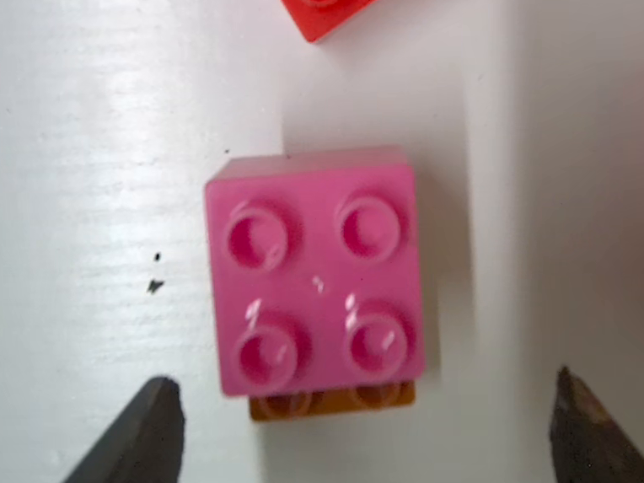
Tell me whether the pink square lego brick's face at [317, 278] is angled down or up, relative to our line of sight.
Down
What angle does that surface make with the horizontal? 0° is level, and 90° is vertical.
2°
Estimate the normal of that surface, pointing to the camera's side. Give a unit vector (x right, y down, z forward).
(0.02, 0.28, -0.96)
